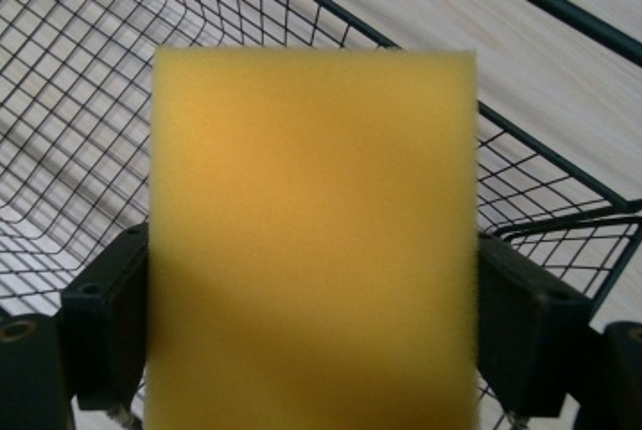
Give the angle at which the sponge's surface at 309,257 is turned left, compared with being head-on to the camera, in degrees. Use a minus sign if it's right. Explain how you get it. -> Normal (right, down, forward): (0.14, 0.04, -0.99)
Result: -6
